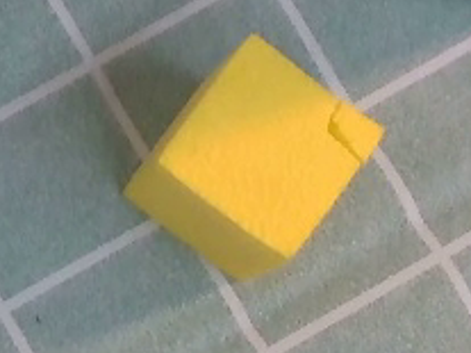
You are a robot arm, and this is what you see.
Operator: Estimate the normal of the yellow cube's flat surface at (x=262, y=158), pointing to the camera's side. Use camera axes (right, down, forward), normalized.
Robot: [0.29, -0.22, -0.93]
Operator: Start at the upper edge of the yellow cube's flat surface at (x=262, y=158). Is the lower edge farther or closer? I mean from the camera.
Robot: closer
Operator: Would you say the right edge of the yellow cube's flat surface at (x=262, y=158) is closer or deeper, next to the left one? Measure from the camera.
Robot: deeper
